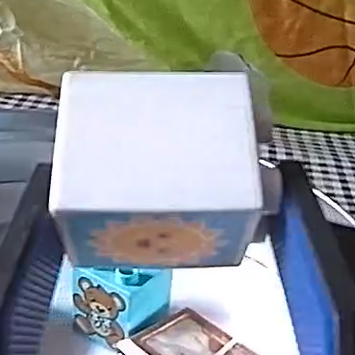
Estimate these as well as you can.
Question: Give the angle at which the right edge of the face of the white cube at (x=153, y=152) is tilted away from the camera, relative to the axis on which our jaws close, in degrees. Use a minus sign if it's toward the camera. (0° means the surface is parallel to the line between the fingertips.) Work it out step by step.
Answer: Normal (right, down, forward): [0.04, -0.47, -0.88]
Line between the fingertips: [1.00, 0.00, 0.03]
Result: 0

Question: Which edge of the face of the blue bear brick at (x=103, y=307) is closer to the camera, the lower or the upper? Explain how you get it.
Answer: Normal (right, down, forward): [-0.55, 0.31, -0.78]
Result: the upper edge

